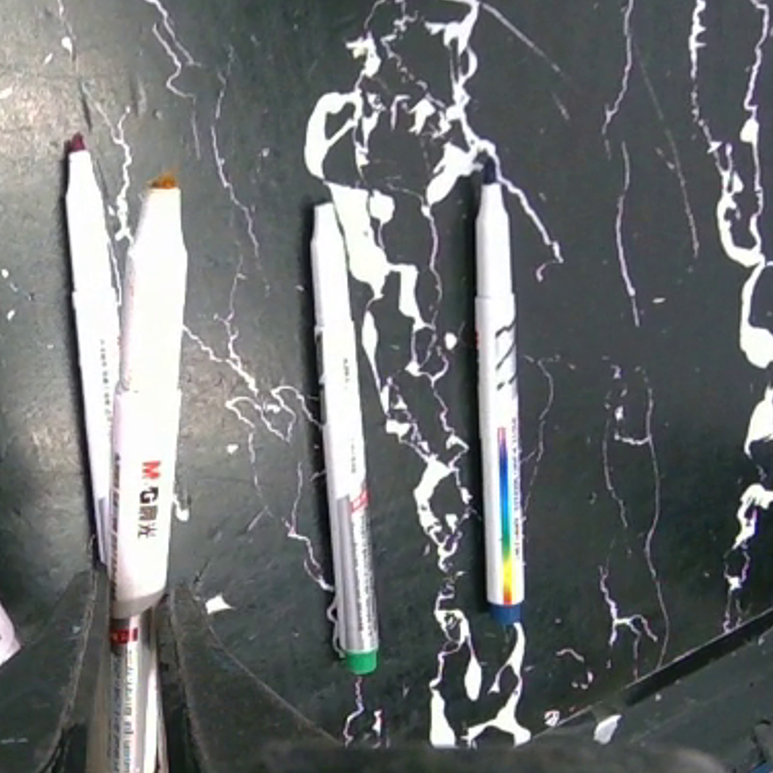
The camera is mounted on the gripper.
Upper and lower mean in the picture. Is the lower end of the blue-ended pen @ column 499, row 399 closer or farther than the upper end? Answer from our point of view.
Farther.
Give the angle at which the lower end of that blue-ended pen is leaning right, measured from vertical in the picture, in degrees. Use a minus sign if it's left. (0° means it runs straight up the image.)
2
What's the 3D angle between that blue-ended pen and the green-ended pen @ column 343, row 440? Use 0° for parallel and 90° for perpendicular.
1 deg.
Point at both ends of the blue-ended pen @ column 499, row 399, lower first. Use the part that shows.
column 507, row 620 and column 488, row 170
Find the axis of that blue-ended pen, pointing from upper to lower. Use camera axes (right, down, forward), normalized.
x=0.09, y=0.98, z=0.19
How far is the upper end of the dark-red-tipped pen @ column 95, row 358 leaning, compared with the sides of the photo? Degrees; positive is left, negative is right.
3
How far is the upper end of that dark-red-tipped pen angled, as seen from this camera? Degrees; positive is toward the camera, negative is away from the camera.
5
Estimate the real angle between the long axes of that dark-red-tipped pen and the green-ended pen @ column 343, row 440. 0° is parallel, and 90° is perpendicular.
6 deg.
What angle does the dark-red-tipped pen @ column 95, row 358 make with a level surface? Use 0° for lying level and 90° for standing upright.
1 deg.
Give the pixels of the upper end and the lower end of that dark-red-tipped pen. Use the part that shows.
column 82, row 136 and column 107, row 564
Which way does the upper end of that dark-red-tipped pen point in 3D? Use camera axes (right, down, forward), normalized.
x=0.01, y=-0.99, z=-0.13
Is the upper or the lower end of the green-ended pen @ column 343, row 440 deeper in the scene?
Lower.
